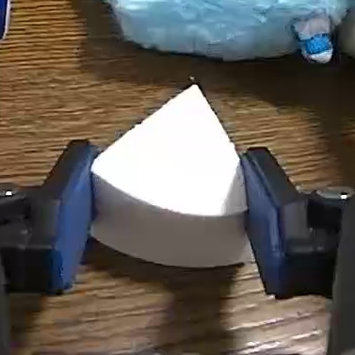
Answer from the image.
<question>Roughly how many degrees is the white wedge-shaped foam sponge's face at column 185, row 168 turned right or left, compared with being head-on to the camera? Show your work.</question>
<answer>Normal (right, down, forward): x=0.15, y=-0.67, z=-0.72
Result: Right by 12°</answer>
